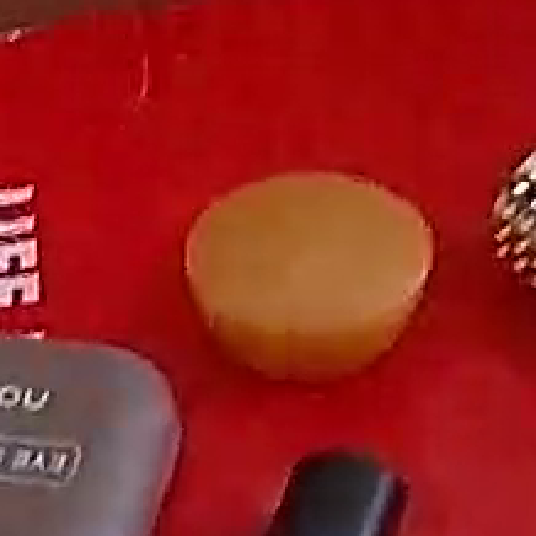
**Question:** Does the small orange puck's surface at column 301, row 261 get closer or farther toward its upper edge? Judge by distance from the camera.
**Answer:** Farther.

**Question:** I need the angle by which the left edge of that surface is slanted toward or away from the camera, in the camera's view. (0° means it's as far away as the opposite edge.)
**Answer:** 0 degrees.

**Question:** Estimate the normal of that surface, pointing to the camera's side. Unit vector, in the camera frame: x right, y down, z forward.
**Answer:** [-0.02, -0.69, -0.72]

